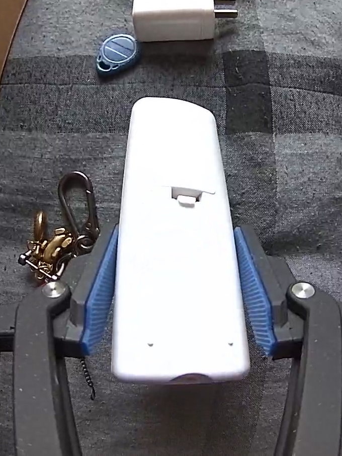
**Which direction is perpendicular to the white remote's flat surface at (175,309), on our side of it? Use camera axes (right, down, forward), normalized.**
(0.03, -0.51, -0.86)

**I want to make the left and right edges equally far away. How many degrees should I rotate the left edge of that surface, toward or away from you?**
turn it 2 deg away from me

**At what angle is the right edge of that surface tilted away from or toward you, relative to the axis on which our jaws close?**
3 deg away

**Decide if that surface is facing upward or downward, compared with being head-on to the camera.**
up

